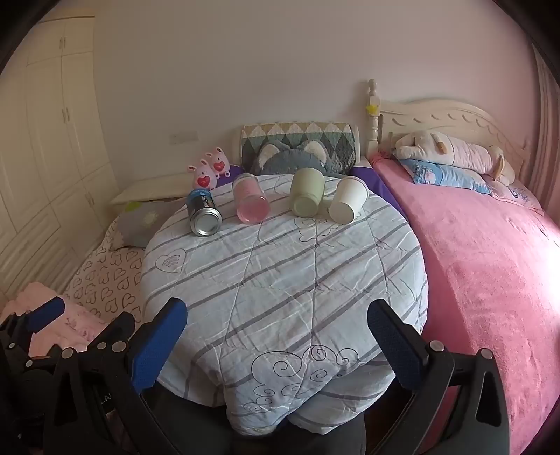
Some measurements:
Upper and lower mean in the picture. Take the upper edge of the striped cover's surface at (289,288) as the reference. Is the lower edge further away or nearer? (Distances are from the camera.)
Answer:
nearer
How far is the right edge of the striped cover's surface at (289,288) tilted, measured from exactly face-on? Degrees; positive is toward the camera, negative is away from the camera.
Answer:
3
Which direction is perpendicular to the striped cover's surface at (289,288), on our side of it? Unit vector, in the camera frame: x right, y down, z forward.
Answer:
(-0.07, -0.82, -0.57)
